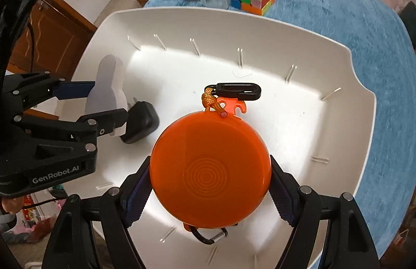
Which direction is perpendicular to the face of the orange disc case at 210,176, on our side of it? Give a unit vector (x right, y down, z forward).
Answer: [-0.09, -0.01, -1.00]
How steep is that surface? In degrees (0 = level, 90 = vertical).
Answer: 9°
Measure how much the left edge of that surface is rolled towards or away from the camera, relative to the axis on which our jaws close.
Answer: 5° away from the camera
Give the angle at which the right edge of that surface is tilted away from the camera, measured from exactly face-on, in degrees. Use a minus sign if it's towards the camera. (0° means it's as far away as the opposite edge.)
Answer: -5
